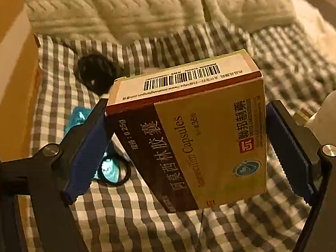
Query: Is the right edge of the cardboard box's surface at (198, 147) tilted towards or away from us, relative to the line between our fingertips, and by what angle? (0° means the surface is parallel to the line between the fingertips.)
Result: 0°
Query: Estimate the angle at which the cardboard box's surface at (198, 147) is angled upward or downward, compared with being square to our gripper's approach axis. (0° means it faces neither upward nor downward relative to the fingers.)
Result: down by 3°
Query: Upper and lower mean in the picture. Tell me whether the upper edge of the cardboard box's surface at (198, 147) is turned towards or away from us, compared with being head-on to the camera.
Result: towards
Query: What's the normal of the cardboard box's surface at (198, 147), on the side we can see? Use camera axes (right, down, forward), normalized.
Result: [-0.07, 0.63, -0.77]
